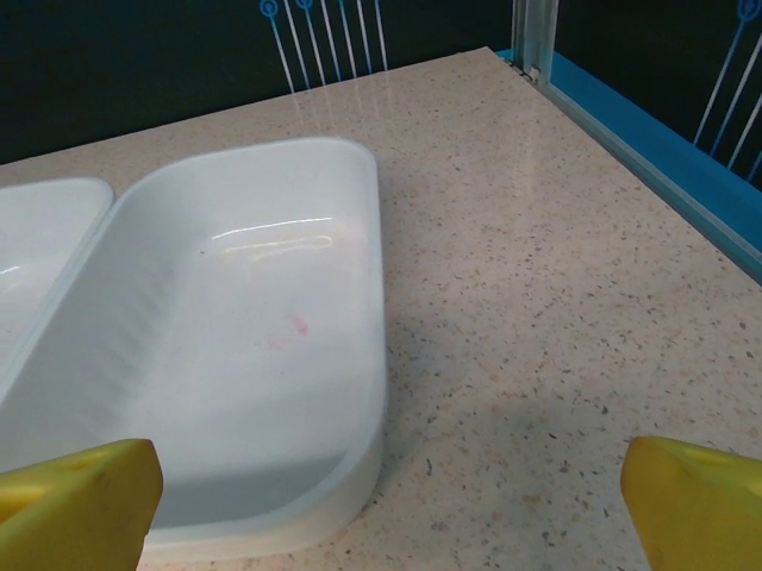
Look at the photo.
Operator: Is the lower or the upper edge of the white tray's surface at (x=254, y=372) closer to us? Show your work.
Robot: Normal (right, down, forward): x=-0.15, y=-0.68, z=-0.71
Result: The lower edge
